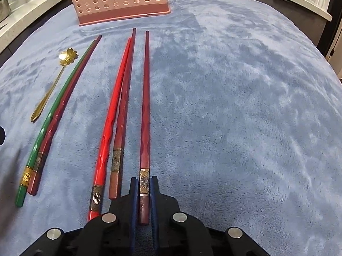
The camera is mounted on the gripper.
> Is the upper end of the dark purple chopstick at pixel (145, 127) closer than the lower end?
no
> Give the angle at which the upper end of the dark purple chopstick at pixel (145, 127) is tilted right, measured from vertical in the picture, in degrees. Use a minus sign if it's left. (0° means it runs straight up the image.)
1
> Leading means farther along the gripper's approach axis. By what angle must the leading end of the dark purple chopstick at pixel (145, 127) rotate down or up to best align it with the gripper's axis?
turn it 46° down
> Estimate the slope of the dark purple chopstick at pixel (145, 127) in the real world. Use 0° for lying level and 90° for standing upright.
0°
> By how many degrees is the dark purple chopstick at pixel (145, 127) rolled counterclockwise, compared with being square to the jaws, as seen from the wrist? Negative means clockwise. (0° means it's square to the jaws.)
-1
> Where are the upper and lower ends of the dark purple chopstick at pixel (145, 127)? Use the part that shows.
(147, 30) and (143, 225)
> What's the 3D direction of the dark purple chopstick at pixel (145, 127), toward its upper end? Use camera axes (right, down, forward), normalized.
[-0.06, -0.84, 0.54]
